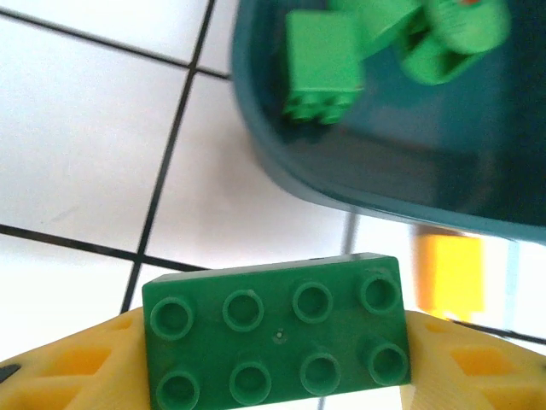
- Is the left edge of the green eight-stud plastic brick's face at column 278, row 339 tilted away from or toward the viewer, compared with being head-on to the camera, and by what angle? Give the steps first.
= Normal (right, down, forward): x=0.06, y=-0.08, z=-1.00
Result: 5 deg toward the viewer
